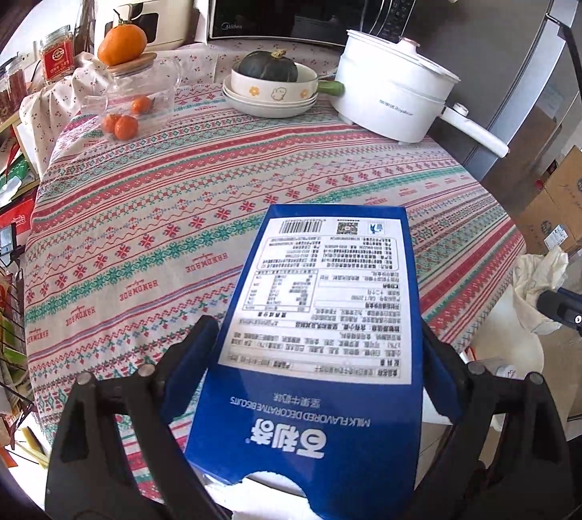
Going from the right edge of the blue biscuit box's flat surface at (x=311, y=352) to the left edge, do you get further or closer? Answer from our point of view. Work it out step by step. Normal (right, down, forward): [-0.21, -0.63, -0.75]
Result: further
